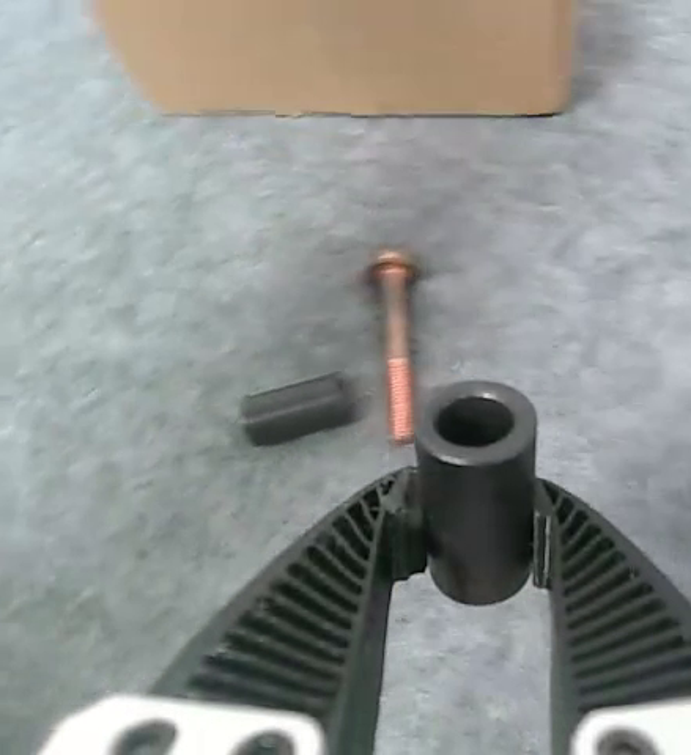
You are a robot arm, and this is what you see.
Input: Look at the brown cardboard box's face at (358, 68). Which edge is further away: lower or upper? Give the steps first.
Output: Normal (right, down, forward): (-0.16, 0.90, -0.40)
Result: the lower edge
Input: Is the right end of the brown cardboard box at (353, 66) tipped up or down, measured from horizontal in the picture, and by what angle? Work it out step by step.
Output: Ends: right (572, 64); left (107, 70)
Result: 1 degree up
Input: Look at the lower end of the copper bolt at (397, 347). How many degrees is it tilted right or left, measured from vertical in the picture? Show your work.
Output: Ends: lower (403, 443); upper (391, 250)
Result: 4 degrees right
